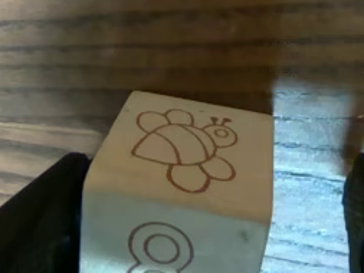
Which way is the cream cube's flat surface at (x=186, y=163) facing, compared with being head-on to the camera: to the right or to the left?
right
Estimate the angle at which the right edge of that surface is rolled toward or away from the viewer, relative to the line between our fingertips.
away by 8°
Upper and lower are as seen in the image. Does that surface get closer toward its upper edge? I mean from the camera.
nope
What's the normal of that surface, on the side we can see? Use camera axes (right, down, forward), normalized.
x=0.13, y=-0.76, z=-0.63
